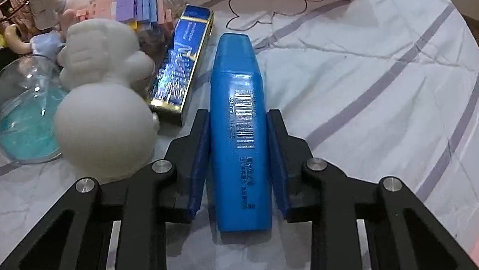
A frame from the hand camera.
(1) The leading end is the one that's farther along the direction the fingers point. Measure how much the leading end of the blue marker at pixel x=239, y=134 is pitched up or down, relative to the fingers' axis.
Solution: 39° up
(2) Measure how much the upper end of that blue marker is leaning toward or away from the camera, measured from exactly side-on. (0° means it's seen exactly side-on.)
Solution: 21° away from the camera
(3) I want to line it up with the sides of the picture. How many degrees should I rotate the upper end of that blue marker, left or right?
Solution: turn it 3° right
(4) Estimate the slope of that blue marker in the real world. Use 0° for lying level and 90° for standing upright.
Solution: 7°
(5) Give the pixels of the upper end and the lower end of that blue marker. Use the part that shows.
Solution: x=233, y=32 and x=245, y=235
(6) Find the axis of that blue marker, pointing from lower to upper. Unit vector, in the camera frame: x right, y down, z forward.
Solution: [-0.05, -0.95, 0.30]
